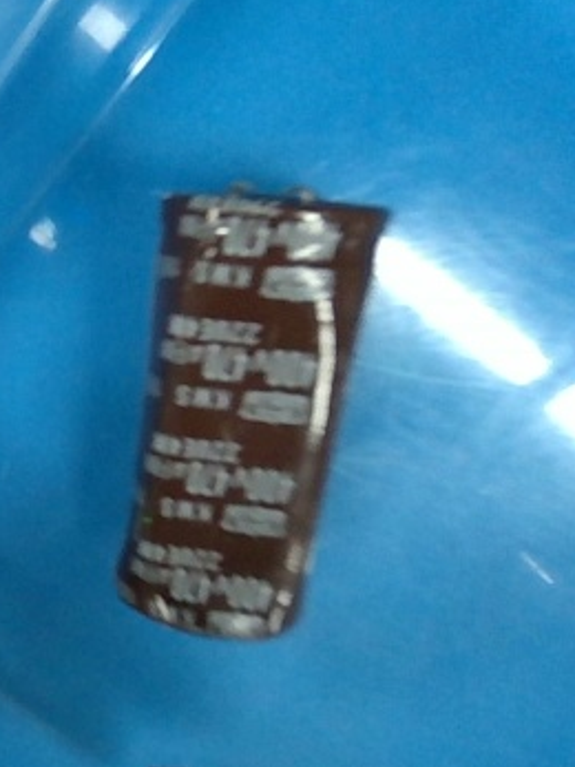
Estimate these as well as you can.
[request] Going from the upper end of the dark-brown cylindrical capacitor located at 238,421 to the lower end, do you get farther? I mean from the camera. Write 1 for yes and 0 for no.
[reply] 1
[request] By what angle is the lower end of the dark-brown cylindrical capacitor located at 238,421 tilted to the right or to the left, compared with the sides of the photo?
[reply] Left by 9°
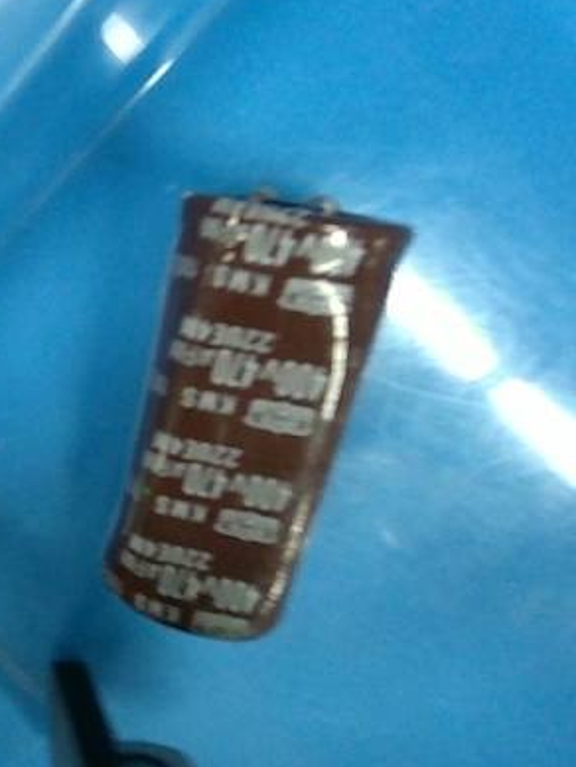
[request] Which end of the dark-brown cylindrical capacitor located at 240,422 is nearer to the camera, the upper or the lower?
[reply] Upper
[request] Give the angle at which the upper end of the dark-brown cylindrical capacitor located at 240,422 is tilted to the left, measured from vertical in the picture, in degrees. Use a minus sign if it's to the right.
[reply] -16
